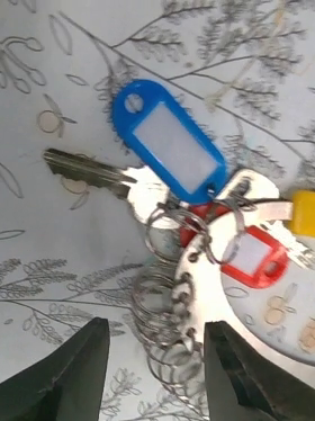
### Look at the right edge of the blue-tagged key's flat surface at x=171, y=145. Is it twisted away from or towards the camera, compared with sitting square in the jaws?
away from the camera

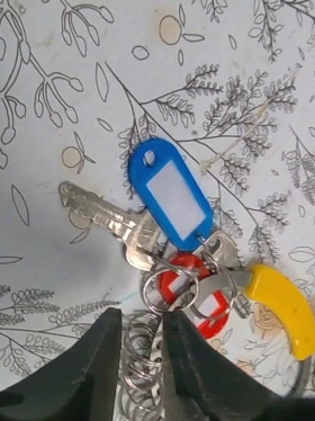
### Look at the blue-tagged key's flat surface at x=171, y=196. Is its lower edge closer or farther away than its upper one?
farther away

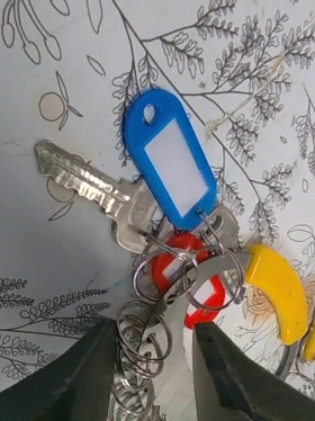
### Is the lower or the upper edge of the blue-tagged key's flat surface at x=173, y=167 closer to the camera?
the upper edge

